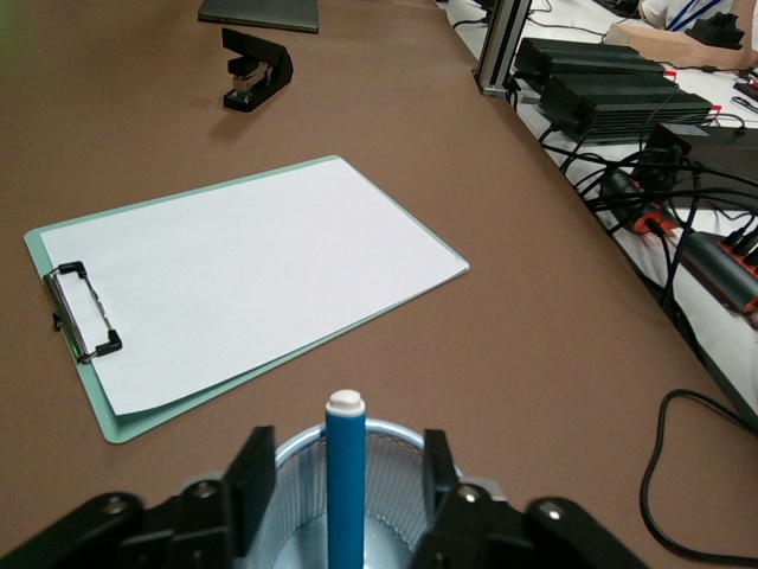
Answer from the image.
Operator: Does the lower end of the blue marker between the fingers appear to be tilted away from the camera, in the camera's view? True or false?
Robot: True.
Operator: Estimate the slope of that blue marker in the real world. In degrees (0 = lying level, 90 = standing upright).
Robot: 54 degrees.
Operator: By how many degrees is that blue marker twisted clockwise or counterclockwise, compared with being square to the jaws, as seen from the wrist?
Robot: 1 degree clockwise.
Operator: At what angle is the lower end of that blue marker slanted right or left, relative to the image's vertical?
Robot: 0 degrees.
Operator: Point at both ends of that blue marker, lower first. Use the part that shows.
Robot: 345,568 and 345,390
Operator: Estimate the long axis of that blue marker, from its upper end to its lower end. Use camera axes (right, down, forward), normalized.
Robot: x=-0.01, y=0.99, z=0.15
